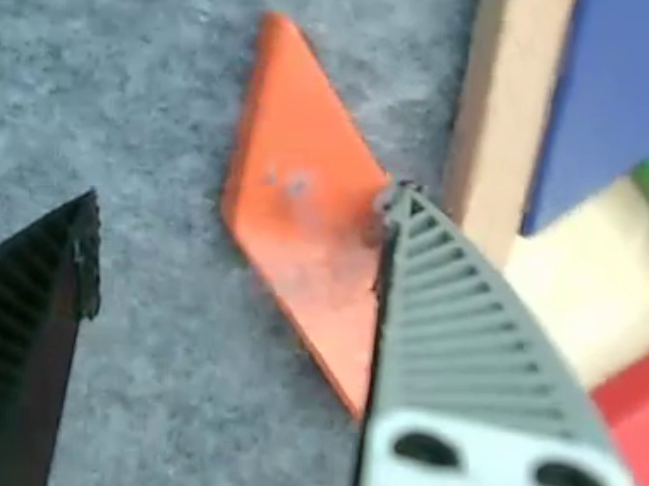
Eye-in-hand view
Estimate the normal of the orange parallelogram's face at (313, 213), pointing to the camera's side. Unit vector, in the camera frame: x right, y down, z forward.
x=0.28, y=0.40, z=-0.87
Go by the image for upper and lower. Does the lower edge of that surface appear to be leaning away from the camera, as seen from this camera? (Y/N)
Y
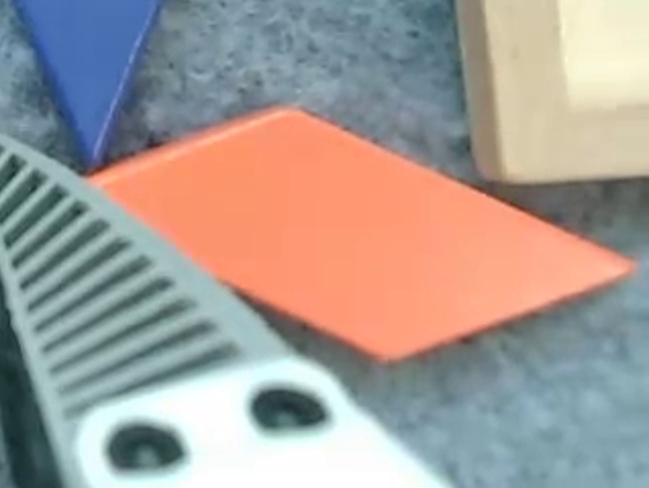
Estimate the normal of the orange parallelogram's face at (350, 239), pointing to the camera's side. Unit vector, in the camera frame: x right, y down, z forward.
x=0.23, y=0.15, z=-0.96
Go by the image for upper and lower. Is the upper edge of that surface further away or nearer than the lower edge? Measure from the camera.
Nearer.
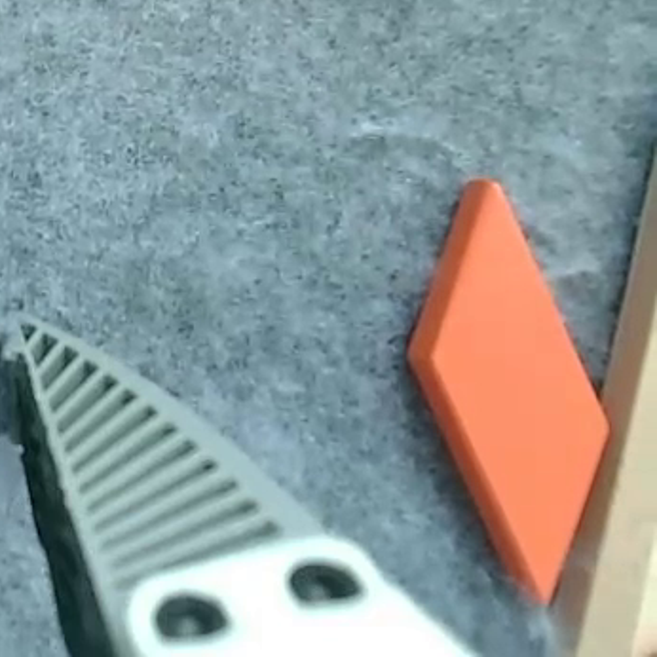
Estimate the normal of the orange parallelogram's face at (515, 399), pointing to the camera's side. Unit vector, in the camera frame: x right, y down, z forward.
x=0.35, y=0.08, z=-0.93
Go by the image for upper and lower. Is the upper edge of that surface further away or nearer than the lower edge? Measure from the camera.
Nearer.
